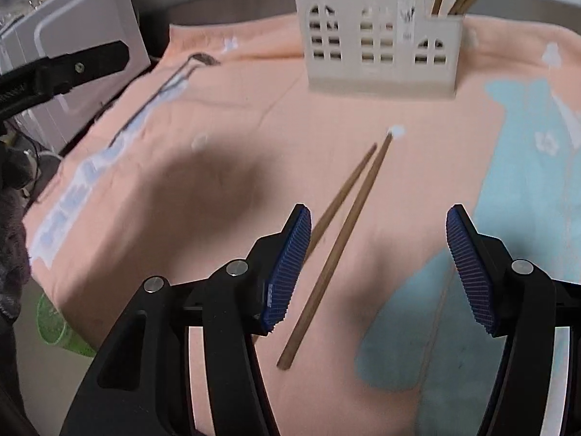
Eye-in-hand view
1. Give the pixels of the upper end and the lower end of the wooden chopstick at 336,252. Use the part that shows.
391,132 and 281,369
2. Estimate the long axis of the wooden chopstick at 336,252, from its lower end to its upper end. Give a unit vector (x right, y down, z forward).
x=0.47, y=-0.78, z=0.41
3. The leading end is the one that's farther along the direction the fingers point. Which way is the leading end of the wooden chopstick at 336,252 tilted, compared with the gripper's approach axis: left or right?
right
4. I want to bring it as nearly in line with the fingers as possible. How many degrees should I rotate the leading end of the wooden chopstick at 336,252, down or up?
turn it down by 26°
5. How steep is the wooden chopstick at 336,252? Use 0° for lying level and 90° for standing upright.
0°
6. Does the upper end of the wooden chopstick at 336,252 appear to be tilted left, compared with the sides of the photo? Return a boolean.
false
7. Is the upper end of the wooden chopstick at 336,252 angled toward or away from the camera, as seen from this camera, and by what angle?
away by 28°
